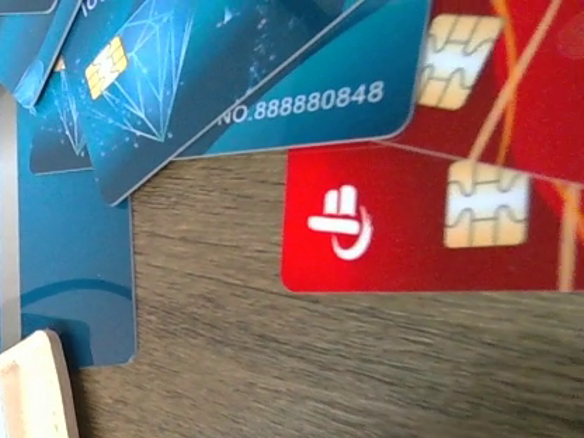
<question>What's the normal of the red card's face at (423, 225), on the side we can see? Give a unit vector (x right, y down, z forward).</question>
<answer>(-0.47, -0.20, -0.86)</answer>
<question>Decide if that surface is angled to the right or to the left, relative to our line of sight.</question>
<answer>To the left.</answer>
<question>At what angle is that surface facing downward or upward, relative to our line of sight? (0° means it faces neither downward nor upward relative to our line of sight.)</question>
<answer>Upward by 11°.</answer>
